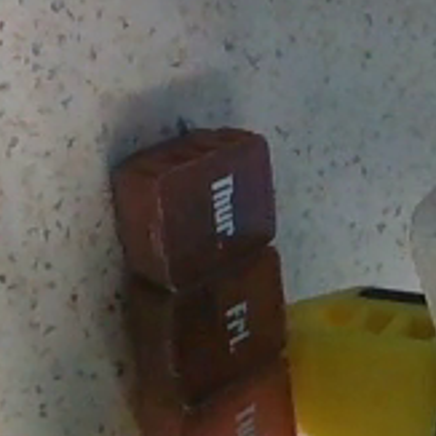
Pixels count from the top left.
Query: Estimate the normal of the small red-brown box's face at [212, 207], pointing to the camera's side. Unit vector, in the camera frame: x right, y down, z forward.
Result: x=0.70, y=0.19, z=-0.69
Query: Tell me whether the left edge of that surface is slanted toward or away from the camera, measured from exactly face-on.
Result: toward the camera
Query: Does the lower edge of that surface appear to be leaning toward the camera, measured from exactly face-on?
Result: no
